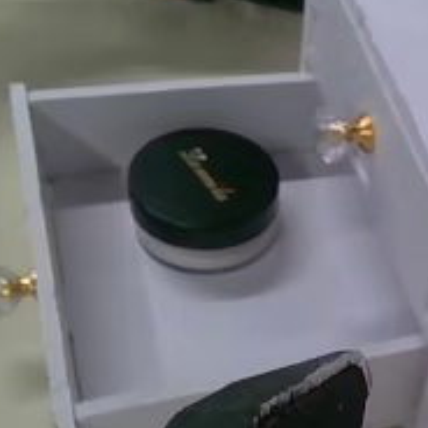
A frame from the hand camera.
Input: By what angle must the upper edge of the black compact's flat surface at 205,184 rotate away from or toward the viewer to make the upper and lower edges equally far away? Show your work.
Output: Normal (right, down, forward): x=0.03, y=-0.62, z=-0.78
Result: turn it toward the viewer by 40°
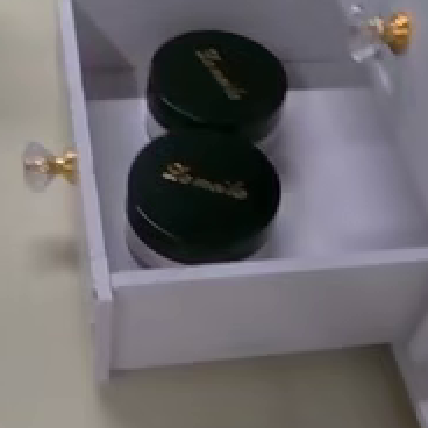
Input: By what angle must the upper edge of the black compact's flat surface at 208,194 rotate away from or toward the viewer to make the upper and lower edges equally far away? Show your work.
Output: Normal (right, down, forward): x=0.15, y=-0.60, z=-0.79
Result: turn it toward the viewer by 38°
